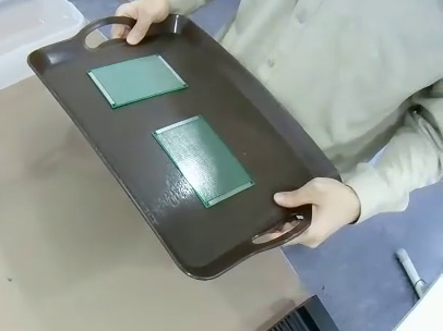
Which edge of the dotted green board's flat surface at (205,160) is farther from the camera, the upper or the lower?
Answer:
upper
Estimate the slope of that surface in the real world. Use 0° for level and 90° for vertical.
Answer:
4°
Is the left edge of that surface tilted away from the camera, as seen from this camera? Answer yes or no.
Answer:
no
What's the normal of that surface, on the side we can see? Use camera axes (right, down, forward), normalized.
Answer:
x=0.33, y=-0.55, z=-0.77
